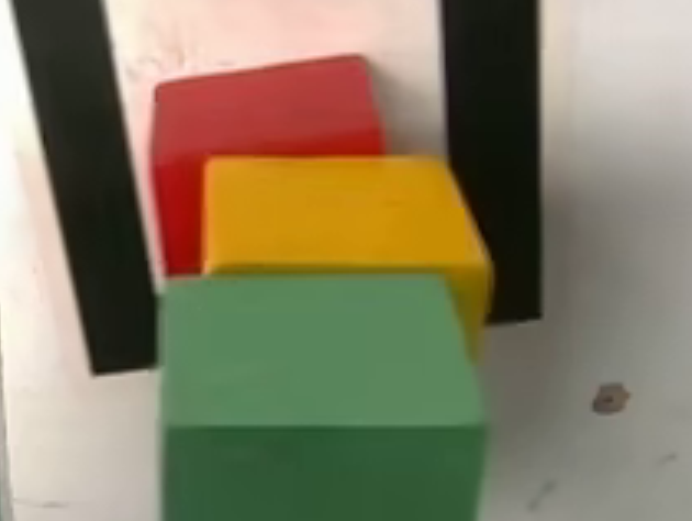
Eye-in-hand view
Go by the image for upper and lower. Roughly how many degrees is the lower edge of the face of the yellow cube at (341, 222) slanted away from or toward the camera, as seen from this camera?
Toward by 63 degrees
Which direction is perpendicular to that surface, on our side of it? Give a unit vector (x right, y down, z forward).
(0.06, -0.88, -0.48)
